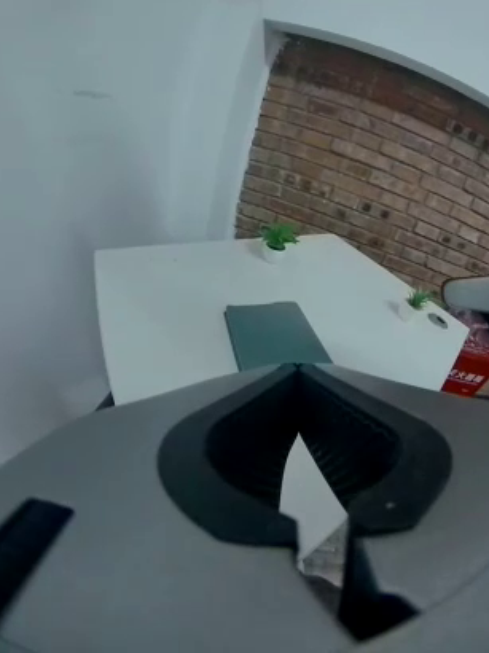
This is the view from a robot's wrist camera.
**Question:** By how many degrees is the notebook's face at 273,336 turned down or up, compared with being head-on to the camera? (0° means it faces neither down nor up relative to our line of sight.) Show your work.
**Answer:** Normal (right, down, forward): [0.16, -0.66, -0.73]
Result: 41 deg up

